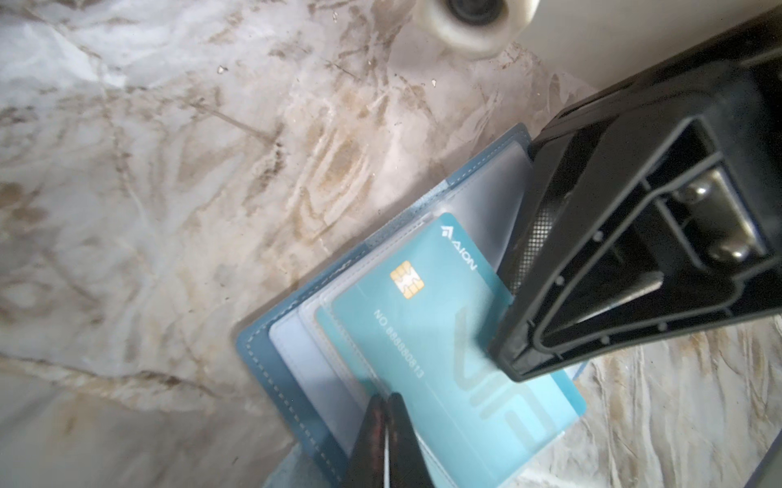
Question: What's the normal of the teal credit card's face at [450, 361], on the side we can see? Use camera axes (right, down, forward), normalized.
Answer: x=0.10, y=-0.13, z=-0.99

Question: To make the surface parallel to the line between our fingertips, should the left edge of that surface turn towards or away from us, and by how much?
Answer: turn it 4° away from us

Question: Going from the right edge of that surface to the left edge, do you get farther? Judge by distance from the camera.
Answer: nope

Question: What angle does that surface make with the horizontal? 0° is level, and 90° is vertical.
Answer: 15°

